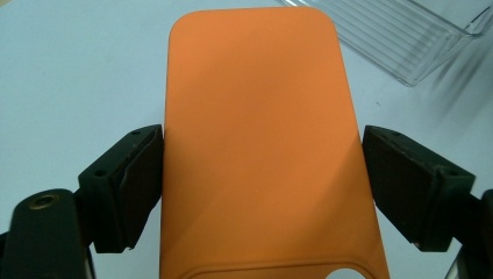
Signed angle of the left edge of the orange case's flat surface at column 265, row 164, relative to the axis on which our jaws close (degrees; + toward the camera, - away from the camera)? 3
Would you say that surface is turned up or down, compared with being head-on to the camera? up
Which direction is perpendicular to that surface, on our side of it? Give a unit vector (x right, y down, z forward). x=0.05, y=-0.27, z=-0.96
